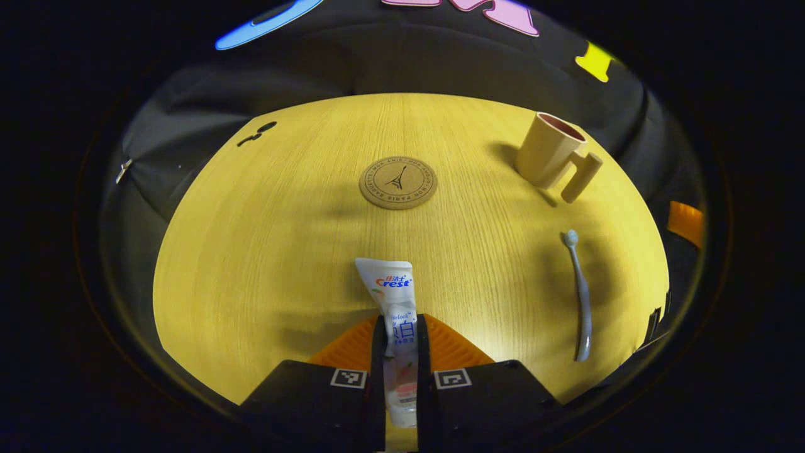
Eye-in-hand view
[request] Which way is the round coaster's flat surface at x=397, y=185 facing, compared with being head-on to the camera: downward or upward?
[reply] Upward.
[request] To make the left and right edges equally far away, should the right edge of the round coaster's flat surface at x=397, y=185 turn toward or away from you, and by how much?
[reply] 0°.
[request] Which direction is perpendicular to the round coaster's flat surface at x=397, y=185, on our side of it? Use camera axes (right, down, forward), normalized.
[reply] (0.02, -0.49, -0.87)
